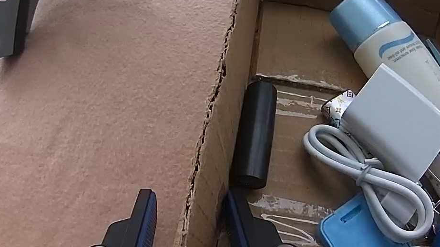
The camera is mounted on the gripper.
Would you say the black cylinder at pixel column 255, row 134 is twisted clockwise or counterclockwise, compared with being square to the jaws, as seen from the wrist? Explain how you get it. Ends: upper column 261, row 80; lower column 247, row 188
Axis, lower to upper (right, down, forward): x=0.17, y=-0.85, z=0.49
Fingers: x=-0.11, y=-0.27, z=0.96
Result: clockwise
